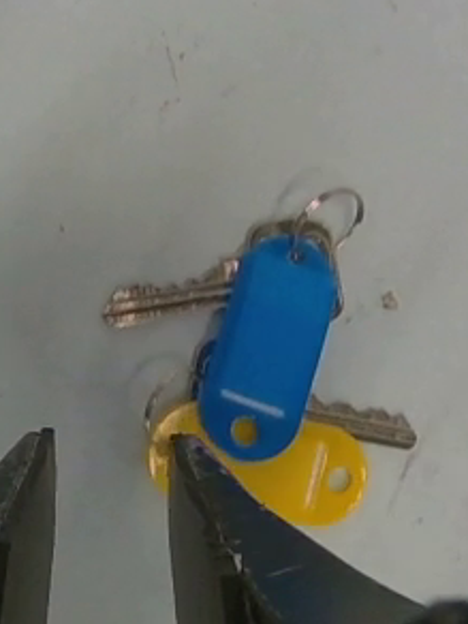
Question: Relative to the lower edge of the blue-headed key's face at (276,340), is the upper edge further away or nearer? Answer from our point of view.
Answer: further away

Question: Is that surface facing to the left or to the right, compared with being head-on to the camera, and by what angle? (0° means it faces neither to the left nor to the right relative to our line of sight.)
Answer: 27° right

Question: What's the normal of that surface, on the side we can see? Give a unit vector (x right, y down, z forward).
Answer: [0.40, -0.22, -0.89]

